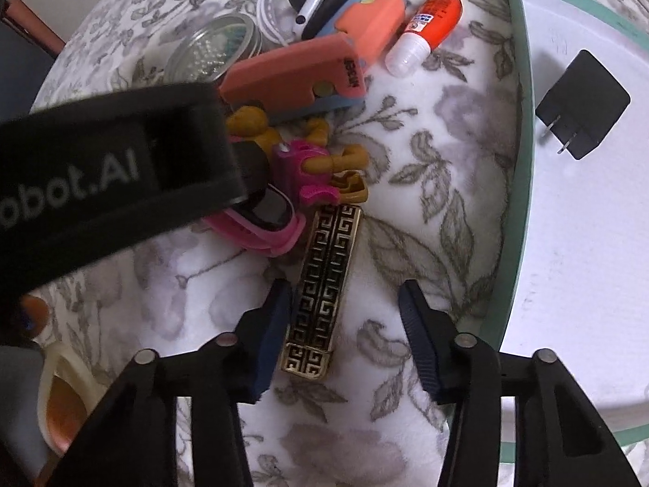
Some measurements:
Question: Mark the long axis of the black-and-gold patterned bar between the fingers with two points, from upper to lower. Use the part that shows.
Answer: (340, 201) and (301, 380)

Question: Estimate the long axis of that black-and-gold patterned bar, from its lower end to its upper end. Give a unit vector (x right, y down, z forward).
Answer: (0.21, -0.97, 0.09)

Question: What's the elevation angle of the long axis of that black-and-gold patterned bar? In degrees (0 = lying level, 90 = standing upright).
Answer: 2°

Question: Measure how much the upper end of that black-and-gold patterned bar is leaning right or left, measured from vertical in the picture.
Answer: right by 12°

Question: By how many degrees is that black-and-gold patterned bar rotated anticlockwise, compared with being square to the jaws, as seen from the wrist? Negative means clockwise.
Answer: -13

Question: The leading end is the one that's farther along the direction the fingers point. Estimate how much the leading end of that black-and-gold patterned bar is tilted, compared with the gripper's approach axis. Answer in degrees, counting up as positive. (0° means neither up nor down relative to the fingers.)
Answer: 63

